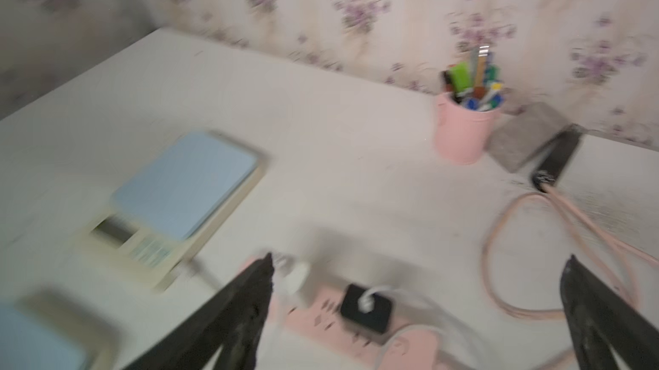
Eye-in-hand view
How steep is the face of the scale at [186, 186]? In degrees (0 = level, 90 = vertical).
1°

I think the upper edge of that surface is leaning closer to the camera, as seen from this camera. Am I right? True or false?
false

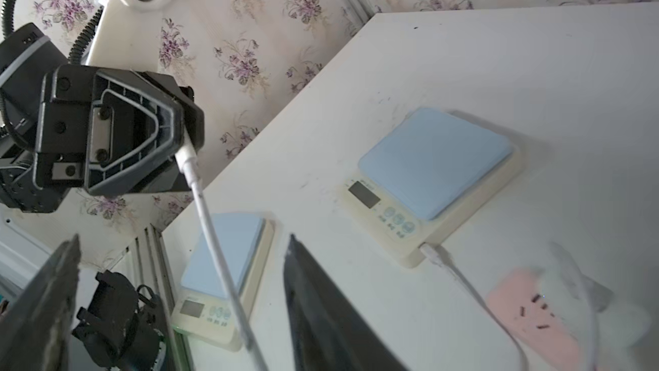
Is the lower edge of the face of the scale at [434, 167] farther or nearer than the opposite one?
nearer

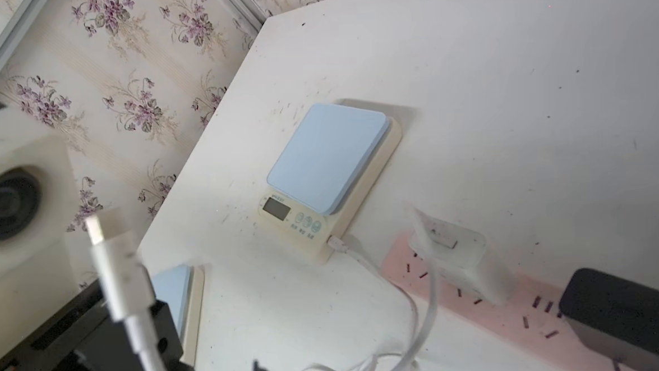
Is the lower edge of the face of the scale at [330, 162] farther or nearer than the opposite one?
nearer

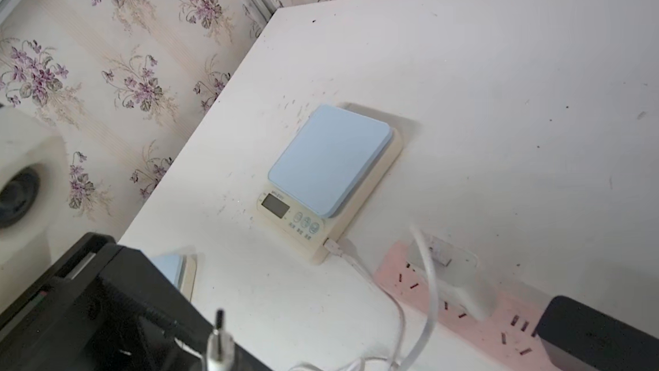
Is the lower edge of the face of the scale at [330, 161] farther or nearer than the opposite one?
nearer

